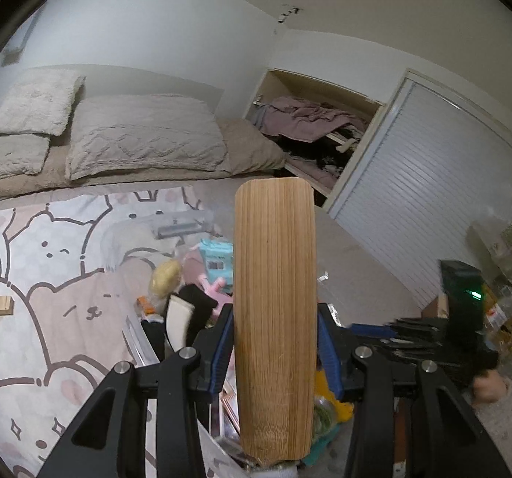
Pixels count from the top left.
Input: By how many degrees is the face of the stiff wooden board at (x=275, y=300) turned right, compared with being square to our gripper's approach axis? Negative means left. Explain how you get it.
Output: Normal (right, down, forward): x=-0.20, y=-0.26, z=-0.94
Fingers: x=0.06, y=-0.21, z=0.98
Result: -9
